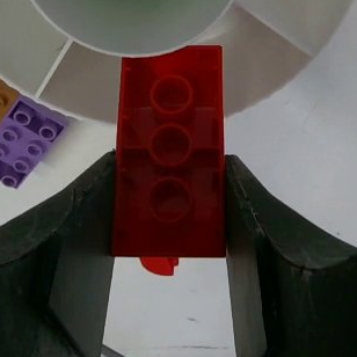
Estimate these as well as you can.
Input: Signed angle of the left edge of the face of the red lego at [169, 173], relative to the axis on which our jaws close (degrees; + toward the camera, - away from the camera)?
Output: -3
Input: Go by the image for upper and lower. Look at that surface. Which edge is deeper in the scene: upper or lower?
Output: The upper edge.
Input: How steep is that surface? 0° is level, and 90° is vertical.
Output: 52°.
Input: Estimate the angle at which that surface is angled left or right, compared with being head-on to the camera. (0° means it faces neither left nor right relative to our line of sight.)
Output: Left by 6°.
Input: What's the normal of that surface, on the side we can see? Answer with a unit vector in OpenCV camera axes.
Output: x=-0.09, y=-0.18, z=-0.98
